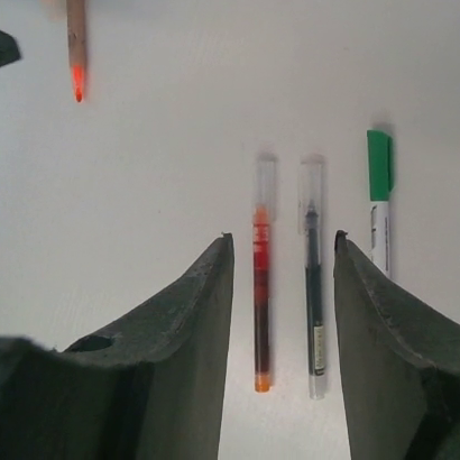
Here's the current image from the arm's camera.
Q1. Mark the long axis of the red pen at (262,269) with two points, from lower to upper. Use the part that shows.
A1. (261,392) and (263,155)

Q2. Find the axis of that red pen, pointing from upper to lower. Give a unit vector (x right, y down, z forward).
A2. (-0.01, 1.00, -0.03)

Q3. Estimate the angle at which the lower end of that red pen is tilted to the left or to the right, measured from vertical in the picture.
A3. 1 degree left

